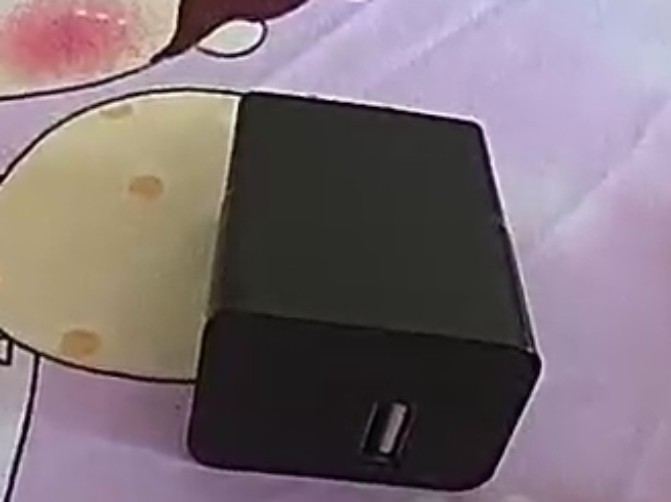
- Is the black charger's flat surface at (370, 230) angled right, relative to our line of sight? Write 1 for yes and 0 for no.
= 1
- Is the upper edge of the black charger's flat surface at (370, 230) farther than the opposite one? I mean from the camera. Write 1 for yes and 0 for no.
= 1
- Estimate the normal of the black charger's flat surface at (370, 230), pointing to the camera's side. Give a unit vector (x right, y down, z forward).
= x=0.18, y=-0.75, z=-0.64
